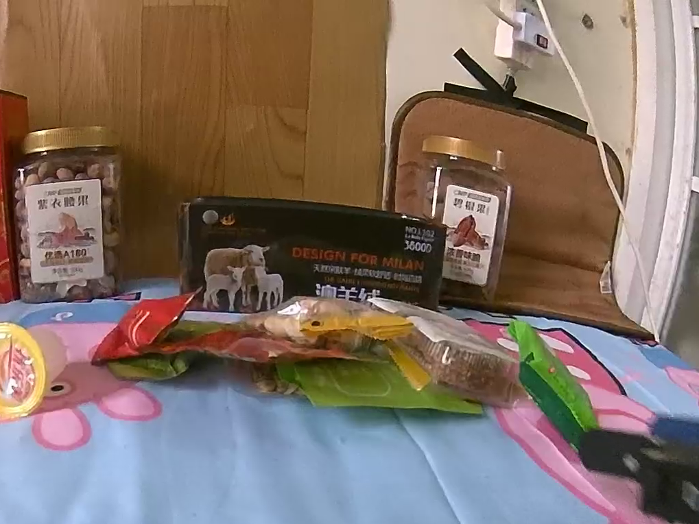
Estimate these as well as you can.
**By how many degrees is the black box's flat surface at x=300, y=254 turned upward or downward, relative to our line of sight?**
7 deg down

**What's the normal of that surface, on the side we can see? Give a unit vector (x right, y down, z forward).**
[0.18, 0.14, -0.97]

